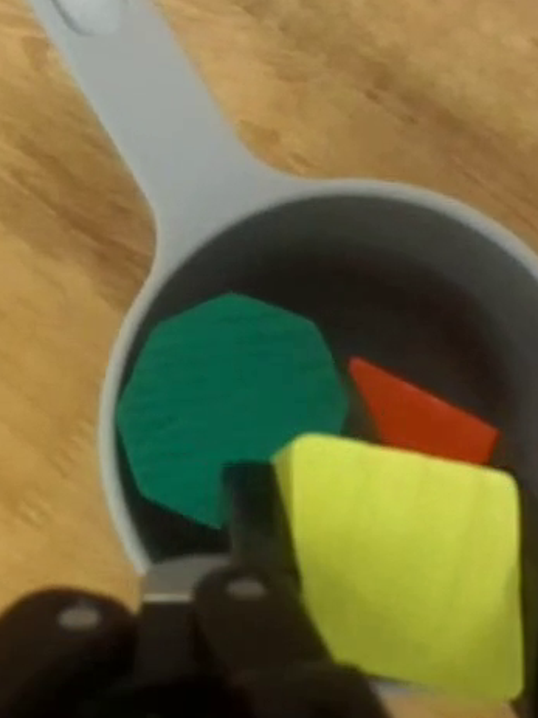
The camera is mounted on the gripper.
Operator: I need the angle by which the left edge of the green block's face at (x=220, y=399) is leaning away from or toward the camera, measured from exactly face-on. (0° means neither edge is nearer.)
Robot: 2 deg away
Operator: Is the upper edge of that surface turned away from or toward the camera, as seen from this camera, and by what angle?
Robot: 5 deg away
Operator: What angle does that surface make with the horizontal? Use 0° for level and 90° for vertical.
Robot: 3 deg
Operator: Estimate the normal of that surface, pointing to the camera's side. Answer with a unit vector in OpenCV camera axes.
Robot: [0.00, -0.13, -0.99]
